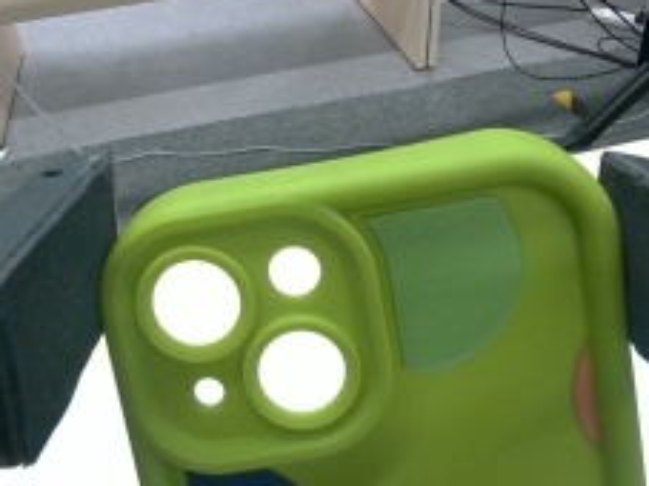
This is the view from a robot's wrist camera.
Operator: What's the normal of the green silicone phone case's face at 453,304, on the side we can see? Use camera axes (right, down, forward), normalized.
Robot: (0.05, 0.27, -0.96)
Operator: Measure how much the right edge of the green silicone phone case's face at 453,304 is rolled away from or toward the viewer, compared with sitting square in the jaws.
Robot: Away from the viewer by 1°
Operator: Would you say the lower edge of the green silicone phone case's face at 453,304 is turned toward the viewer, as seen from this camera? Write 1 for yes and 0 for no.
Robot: 0
